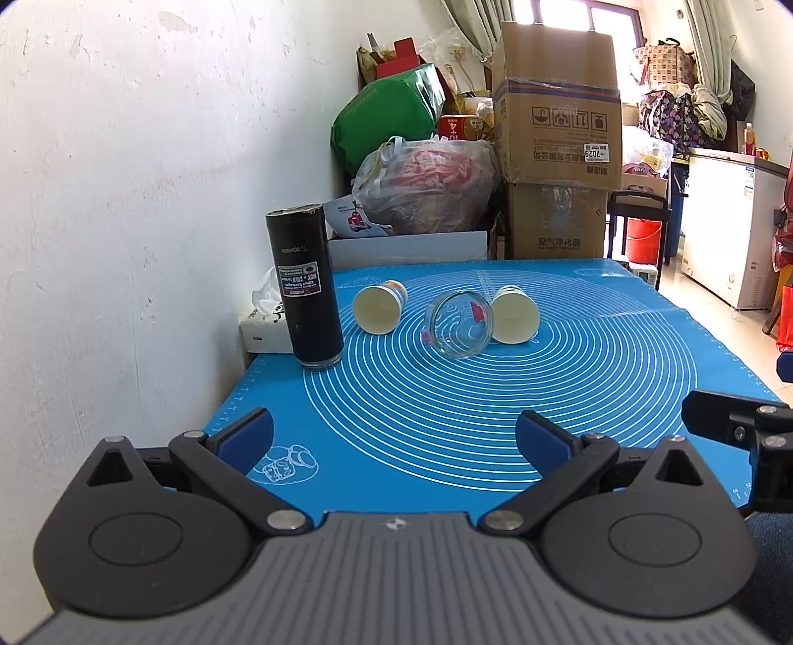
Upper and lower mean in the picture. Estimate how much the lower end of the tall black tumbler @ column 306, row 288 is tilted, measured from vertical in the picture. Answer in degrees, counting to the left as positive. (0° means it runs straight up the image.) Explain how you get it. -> Ends: lower column 324, row 368; upper column 291, row 208
Result: -12
